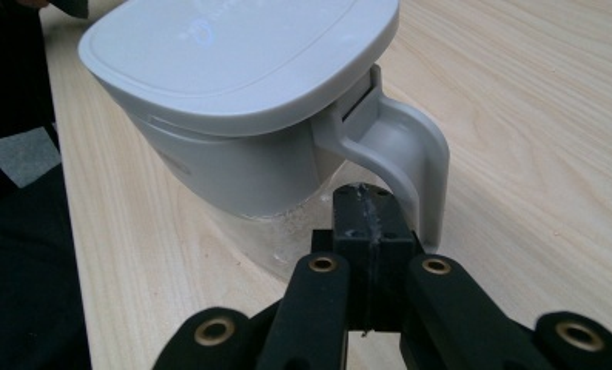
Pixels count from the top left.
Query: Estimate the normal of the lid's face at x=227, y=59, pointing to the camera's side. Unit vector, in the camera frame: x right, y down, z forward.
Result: [-0.18, -0.56, -0.81]
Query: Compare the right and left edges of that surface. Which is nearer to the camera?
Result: right
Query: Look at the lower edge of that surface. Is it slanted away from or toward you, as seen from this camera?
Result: toward
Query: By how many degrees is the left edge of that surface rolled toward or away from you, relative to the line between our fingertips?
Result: 8° away
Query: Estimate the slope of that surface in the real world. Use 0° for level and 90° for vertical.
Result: 1°
